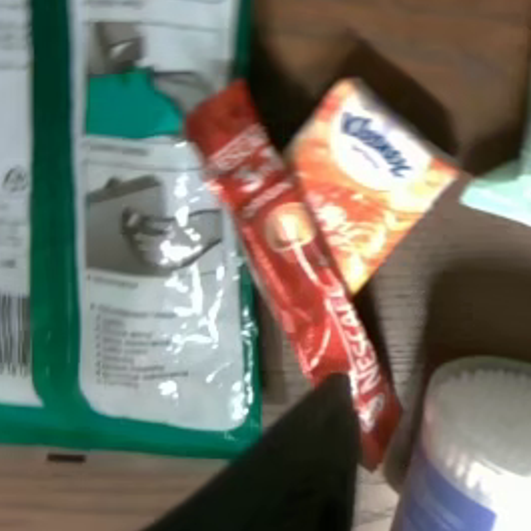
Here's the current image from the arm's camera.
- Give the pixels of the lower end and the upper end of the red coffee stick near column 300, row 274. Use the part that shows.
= column 396, row 453 and column 206, row 95
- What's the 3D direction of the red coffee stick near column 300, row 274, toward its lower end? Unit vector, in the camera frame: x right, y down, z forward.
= [0.44, 0.81, 0.38]
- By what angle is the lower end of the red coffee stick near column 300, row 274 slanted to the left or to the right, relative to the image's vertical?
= to the right by 28°
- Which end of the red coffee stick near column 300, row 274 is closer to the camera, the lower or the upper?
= the upper end
